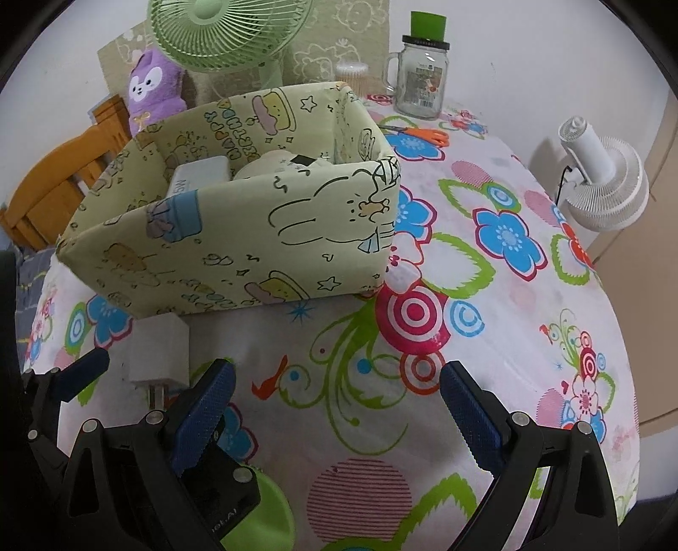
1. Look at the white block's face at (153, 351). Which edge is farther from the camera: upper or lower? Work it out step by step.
Normal (right, down, forward): (-0.02, -0.56, -0.83)
Result: The upper edge.
